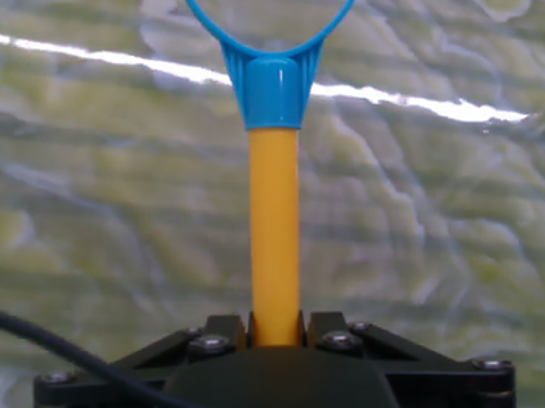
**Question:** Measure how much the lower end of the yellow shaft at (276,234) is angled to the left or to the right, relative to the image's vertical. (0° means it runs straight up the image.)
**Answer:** 2° to the right

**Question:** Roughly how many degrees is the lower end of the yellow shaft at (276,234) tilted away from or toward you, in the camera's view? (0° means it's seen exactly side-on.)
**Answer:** 3° away from me

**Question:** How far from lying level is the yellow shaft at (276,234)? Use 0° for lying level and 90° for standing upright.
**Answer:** 18°

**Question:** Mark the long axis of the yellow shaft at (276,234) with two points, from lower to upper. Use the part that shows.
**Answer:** (280,345) and (272,128)

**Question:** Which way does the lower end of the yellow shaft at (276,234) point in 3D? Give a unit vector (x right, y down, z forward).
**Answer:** (0.04, 1.00, 0.01)

